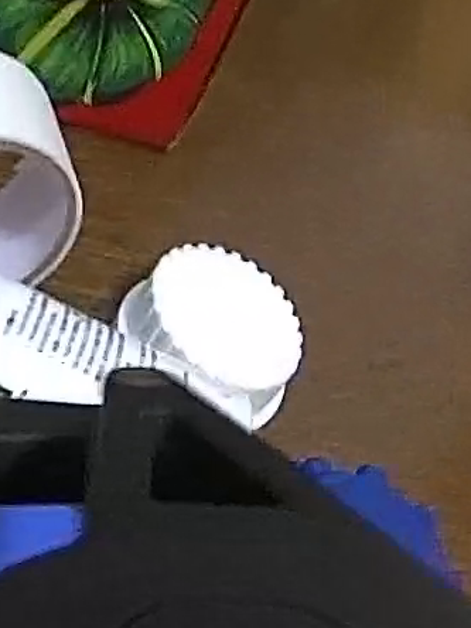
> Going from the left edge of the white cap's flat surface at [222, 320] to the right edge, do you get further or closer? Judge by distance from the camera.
Further
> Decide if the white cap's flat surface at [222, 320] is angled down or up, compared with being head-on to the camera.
Up
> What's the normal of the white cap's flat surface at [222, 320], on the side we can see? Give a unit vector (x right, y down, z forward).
[0.48, -0.66, -0.57]
